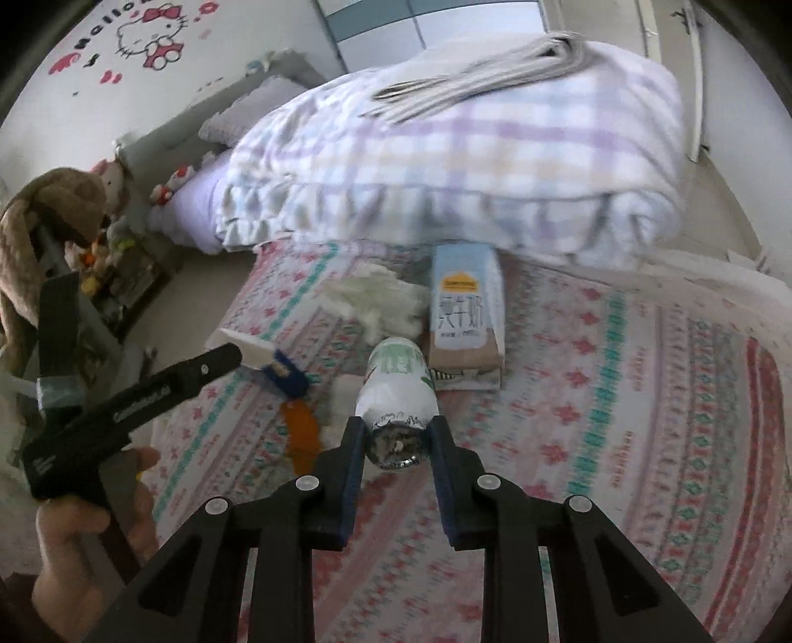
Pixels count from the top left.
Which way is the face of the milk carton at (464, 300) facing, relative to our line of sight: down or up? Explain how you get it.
Normal (right, down, forward): x=-0.22, y=-0.63, z=-0.74
Result: up
